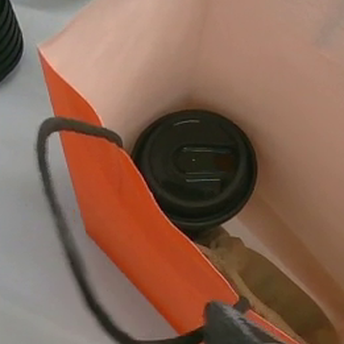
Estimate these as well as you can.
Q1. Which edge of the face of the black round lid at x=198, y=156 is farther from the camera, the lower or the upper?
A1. Upper.

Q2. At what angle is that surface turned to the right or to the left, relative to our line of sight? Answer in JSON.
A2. {"direction": "right", "degrees": 12}

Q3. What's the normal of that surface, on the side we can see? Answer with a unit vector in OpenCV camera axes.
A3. x=0.15, y=-0.43, z=-0.89

